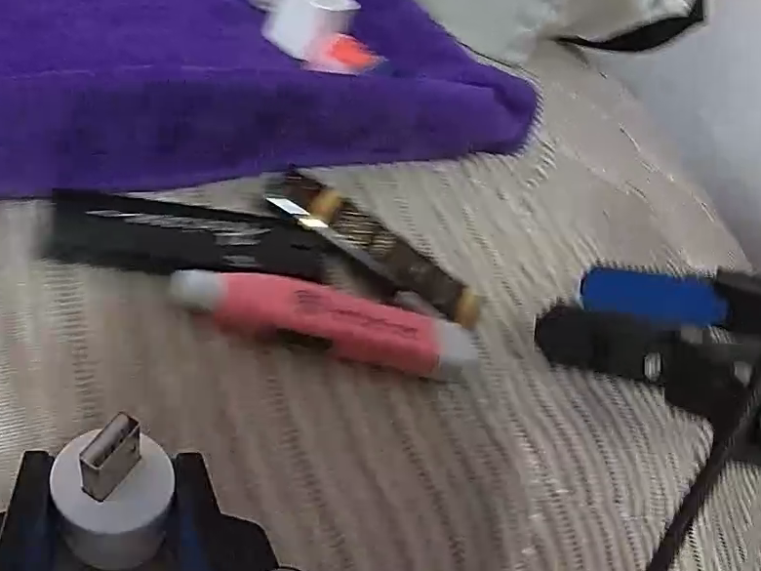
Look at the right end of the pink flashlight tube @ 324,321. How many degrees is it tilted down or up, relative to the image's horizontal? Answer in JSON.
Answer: {"direction": "down", "degrees": 15}
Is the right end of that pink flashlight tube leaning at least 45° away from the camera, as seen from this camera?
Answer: No
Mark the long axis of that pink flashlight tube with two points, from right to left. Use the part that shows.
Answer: 476,363 and 170,282
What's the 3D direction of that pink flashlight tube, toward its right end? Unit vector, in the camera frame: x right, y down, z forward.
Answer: [0.88, 0.25, 0.40]
